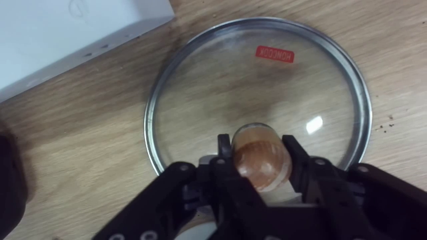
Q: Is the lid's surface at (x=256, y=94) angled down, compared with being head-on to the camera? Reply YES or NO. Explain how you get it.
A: Normal (right, down, forward): (-0.09, 0.32, -0.94)
Result: YES
